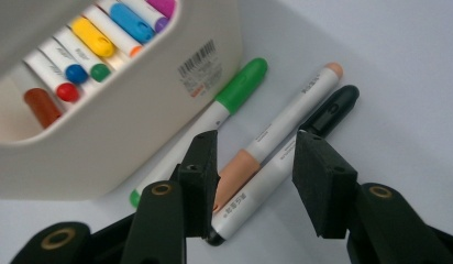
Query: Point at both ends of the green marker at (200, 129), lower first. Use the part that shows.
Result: (130, 202) and (266, 61)
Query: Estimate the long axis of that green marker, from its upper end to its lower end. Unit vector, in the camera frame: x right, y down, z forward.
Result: x=-0.68, y=0.72, z=-0.13
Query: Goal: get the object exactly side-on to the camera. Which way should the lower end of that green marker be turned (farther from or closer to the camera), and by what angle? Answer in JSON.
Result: {"turn": "farther", "degrees": 4}
